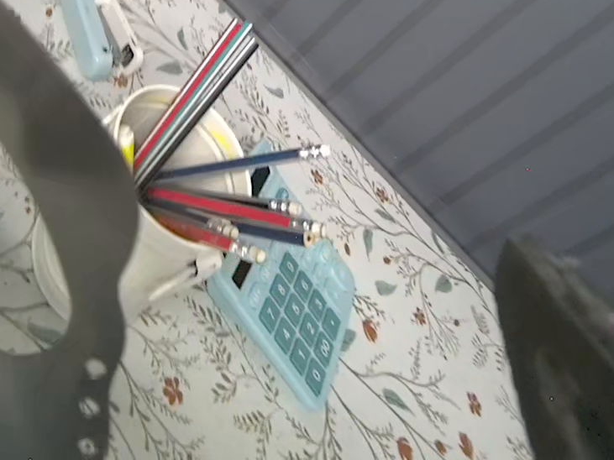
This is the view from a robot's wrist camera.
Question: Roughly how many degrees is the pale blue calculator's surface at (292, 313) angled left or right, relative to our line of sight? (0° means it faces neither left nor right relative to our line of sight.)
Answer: right by 47 deg

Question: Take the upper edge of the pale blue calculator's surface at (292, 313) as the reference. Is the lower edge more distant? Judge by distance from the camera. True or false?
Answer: false

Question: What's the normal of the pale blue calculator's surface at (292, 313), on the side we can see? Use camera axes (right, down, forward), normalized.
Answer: x=0.72, y=-0.32, z=-0.62

